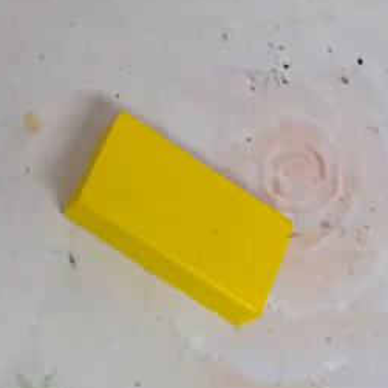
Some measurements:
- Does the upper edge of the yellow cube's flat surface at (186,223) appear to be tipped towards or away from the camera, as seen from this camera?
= away
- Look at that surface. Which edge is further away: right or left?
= right
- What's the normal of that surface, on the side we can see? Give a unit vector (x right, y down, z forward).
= [0.39, -0.25, -0.88]
